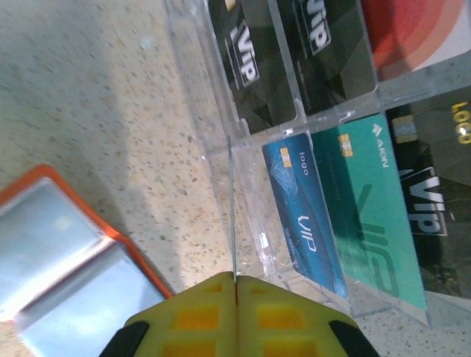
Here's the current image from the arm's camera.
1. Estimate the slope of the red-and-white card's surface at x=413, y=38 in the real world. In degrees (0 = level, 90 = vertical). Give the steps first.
Normal (right, down, forward): (-0.75, 0.19, -0.64)
Up: (0.06, 0.06, -1.00)
Result: 53 degrees
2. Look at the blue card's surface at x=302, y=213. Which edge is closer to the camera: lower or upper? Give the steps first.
Normal (right, down, forward): (-0.92, 0.27, -0.30)
Result: Upper
